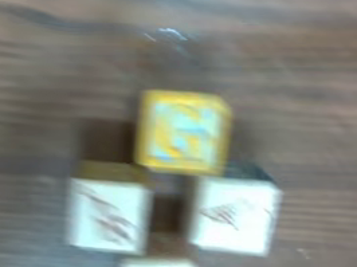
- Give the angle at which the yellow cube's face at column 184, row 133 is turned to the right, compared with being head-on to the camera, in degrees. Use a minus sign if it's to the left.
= 10
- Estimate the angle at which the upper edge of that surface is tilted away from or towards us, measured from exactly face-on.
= towards by 12 degrees
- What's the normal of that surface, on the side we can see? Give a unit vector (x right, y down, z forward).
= (0.16, 0.21, -0.97)
